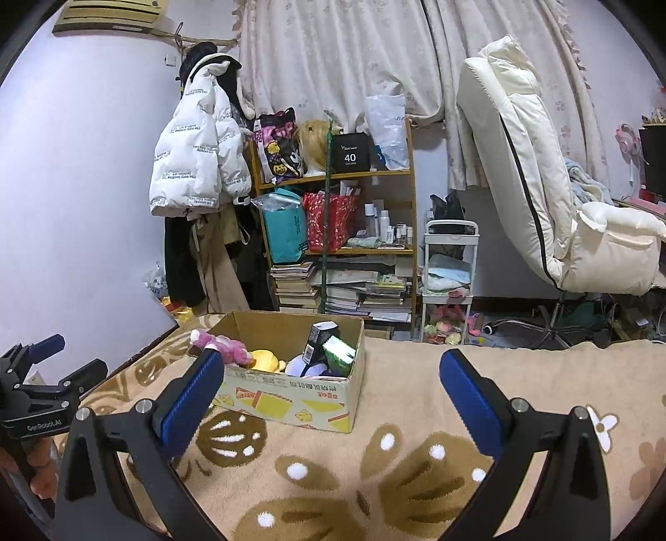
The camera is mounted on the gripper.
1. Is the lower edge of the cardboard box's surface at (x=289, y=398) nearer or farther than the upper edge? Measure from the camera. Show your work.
Normal (right, down, forward): (-0.19, 0.36, -0.91)
Result: farther
